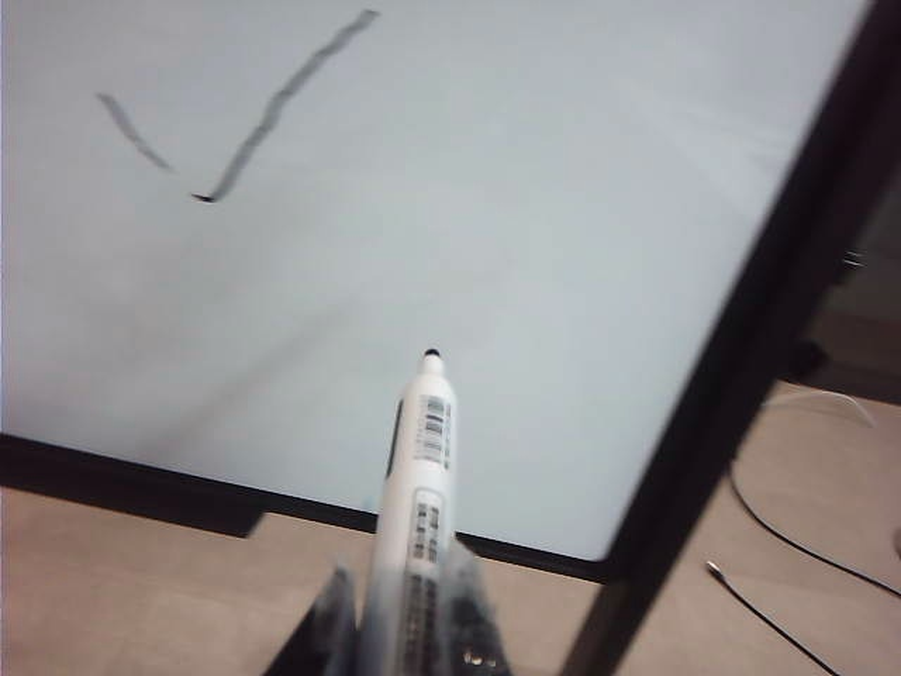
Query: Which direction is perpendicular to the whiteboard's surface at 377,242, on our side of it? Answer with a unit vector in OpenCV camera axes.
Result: (-0.12, 0.46, -0.88)
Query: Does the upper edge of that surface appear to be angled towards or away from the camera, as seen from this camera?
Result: towards the camera
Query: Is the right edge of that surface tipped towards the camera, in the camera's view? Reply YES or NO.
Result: YES
